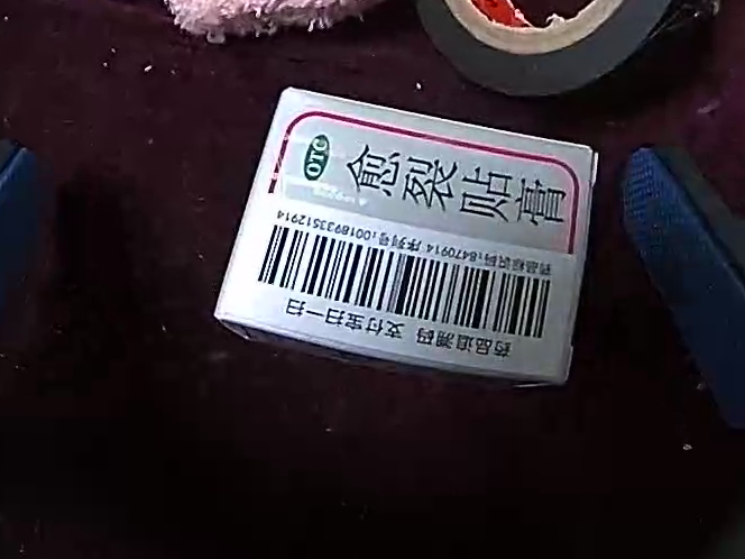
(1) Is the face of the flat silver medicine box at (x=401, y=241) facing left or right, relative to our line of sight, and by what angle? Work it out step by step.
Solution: Normal (right, down, forward): x=0.07, y=-0.13, z=-0.99
Result: right by 6 degrees
